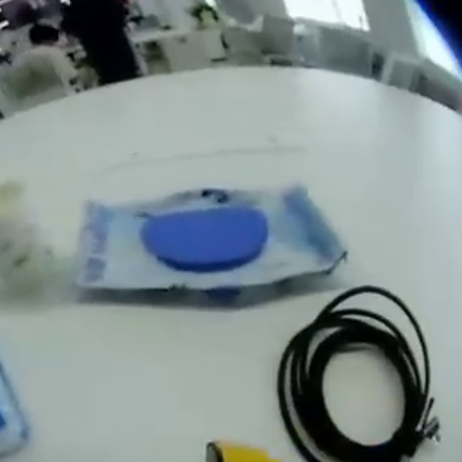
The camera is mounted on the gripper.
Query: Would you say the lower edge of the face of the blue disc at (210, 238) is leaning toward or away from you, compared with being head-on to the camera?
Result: toward me
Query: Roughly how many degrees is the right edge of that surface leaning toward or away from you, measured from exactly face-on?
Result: 4° toward me
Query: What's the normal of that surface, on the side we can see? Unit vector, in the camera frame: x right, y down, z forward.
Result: [0.00, -0.79, -0.61]
